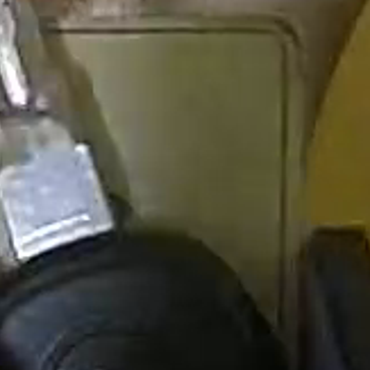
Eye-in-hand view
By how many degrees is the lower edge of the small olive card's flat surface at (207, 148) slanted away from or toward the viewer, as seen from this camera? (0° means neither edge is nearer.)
Toward by 17 degrees.
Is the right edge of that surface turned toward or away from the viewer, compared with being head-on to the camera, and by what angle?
0 degrees.
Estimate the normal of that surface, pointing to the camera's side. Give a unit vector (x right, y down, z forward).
[-0.01, -0.26, -0.97]
